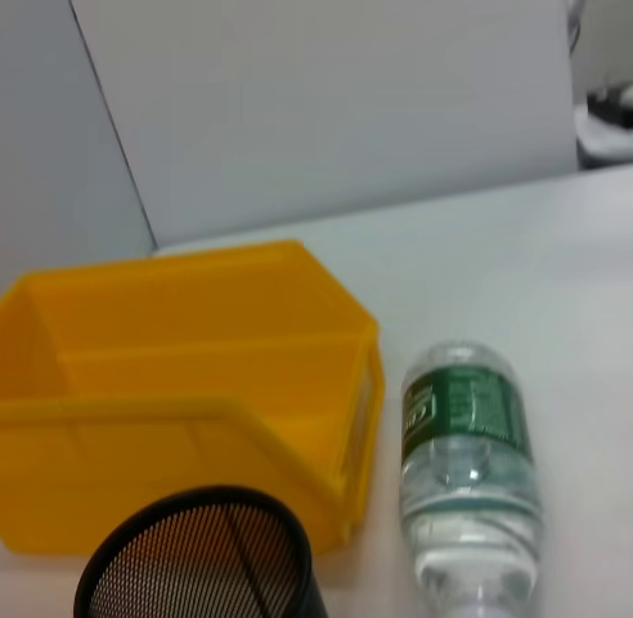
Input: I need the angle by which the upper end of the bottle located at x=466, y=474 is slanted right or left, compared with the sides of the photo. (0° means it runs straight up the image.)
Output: left by 7°
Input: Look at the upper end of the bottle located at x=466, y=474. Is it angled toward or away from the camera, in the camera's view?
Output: away from the camera
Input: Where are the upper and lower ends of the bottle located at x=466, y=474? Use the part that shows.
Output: x=449, y=342 and x=484, y=617
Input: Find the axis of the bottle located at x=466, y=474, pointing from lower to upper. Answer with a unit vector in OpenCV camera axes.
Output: [0.04, -0.64, 0.77]
